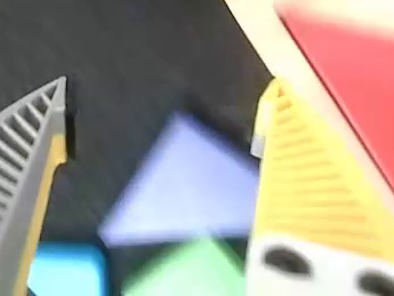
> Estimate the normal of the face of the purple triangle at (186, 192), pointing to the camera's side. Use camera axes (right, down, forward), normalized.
x=-0.07, y=0.37, z=-0.92
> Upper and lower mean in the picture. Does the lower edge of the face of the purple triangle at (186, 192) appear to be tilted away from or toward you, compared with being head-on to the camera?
Away
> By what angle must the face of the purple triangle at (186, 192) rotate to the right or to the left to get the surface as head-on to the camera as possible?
Turn it 6 degrees right
